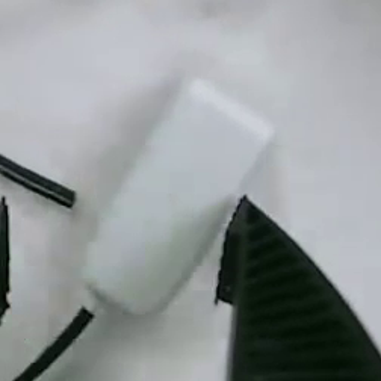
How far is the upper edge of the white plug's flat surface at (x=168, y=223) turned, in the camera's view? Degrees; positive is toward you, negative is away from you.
17
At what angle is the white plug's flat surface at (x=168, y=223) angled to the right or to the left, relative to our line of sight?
9 deg left
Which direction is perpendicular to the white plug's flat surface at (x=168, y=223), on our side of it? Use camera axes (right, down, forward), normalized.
[-0.11, 0.24, -0.96]
